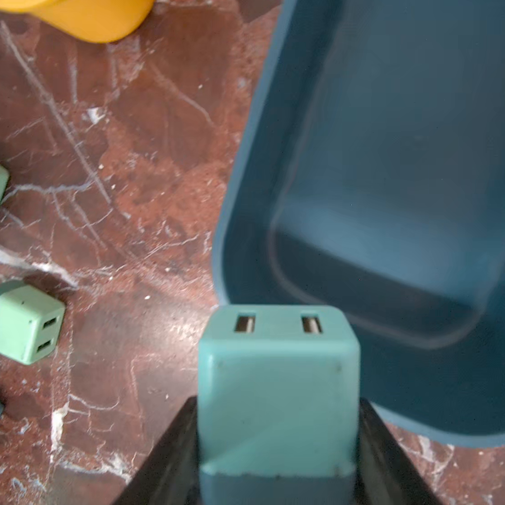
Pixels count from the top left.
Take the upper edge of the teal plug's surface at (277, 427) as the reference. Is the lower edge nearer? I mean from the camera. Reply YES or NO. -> NO
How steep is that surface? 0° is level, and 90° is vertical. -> 9 degrees
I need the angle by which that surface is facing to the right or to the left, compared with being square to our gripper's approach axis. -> to the left by 1 degree
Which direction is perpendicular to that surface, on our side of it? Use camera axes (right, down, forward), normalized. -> x=-0.09, y=0.18, z=-0.98
